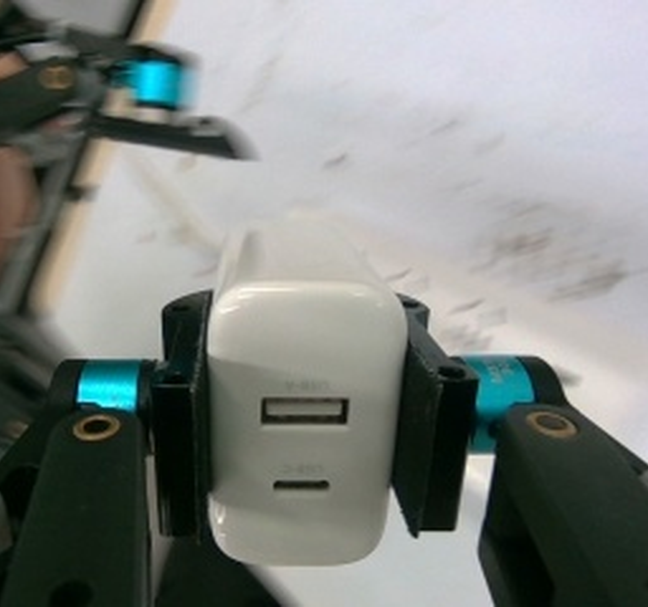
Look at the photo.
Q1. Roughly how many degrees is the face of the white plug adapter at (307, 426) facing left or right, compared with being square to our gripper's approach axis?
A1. Left by 1°

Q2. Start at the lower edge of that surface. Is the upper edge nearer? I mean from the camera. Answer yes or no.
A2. Yes

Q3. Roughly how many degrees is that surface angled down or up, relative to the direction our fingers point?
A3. 0°

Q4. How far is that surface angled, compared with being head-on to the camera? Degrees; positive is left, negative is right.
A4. -7

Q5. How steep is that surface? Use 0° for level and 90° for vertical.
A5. 52°

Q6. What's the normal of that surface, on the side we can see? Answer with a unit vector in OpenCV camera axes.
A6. (0.14, 0.30, -0.94)

